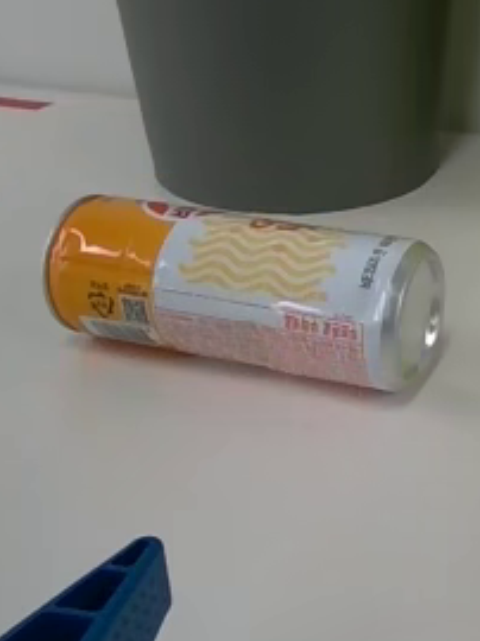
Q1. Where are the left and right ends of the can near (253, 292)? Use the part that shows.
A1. (47, 246) and (440, 333)

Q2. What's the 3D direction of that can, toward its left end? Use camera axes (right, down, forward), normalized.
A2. x=-0.85, y=-0.21, z=0.48

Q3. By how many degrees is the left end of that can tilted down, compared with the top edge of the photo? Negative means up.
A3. -13

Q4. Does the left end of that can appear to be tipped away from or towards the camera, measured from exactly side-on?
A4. Away from the camera.

